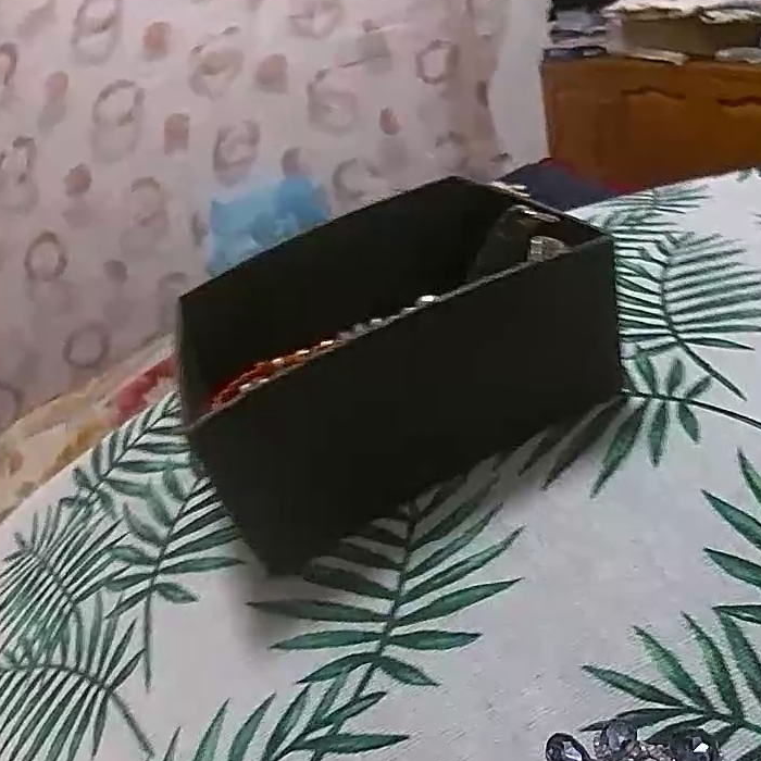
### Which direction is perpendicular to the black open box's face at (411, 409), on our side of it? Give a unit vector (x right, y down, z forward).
[0.31, 0.40, -0.86]

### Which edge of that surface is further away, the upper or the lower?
Lower.

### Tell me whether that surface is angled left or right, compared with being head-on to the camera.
Right.

